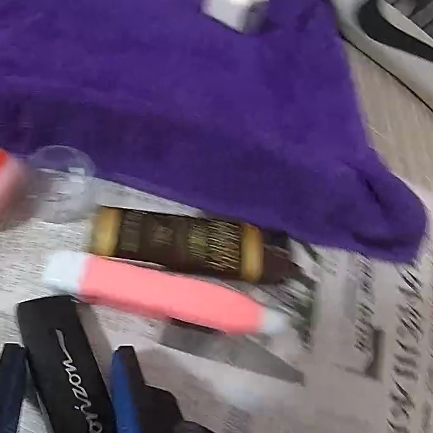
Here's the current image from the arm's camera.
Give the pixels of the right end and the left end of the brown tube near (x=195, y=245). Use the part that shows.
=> (x=297, y=263) and (x=91, y=228)
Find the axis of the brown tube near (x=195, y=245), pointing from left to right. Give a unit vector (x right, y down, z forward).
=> x=0.97, y=0.16, z=0.19
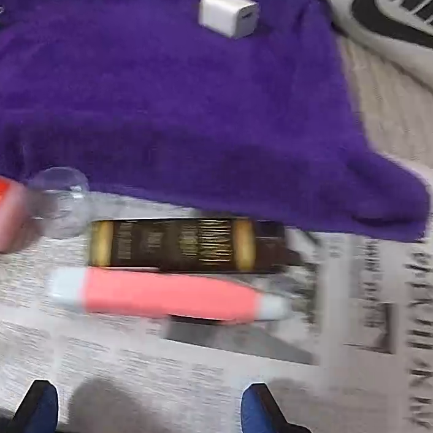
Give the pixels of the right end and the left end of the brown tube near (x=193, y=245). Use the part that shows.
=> (x=297, y=248) and (x=88, y=245)
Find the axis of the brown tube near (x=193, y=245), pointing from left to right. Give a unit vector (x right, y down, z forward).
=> x=0.99, y=0.02, z=0.13
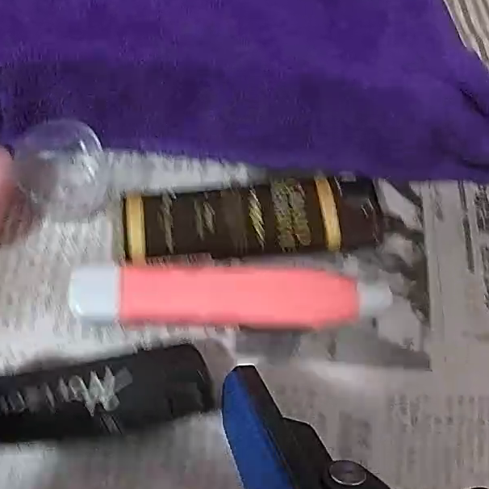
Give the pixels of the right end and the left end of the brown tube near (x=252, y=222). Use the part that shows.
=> (x=384, y=212) and (x=120, y=234)
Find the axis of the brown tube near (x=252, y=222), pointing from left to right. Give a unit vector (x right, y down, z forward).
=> x=0.98, y=-0.08, z=0.16
